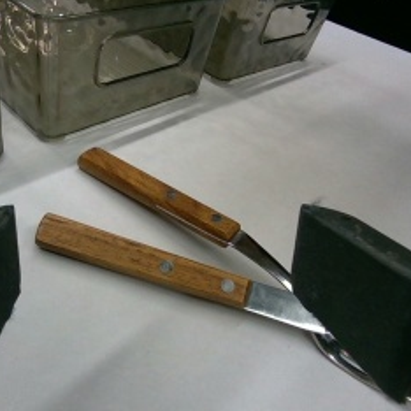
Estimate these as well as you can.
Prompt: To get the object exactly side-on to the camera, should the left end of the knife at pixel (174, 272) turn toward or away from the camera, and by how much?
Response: Turn it 3 deg away from the camera

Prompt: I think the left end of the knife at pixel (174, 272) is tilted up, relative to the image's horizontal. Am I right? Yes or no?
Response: Yes

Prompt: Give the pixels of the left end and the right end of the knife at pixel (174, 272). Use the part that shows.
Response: (37, 228) and (328, 320)

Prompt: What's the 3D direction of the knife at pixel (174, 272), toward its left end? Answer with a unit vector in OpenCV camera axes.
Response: [-0.95, -0.29, -0.08]

